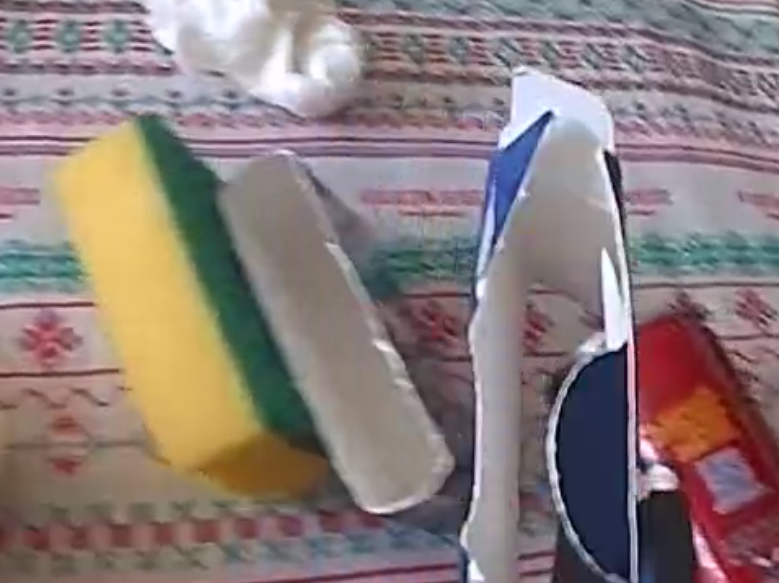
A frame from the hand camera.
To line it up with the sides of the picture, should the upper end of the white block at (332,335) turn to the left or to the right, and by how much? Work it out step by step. Ends: upper (254,158); lower (417,509)
Result: Turn it to the right by 25°
